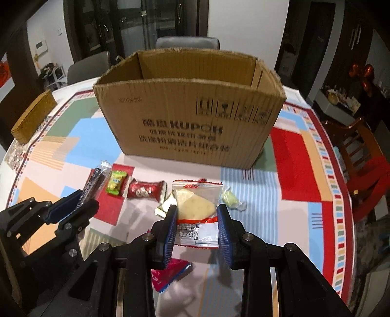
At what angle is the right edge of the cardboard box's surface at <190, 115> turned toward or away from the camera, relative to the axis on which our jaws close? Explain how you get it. Normal (right, down, forward): x=-0.15, y=0.82, z=-0.55
Line between the fingertips: x=1.00, y=0.00, z=-0.01
Result: 8° toward.
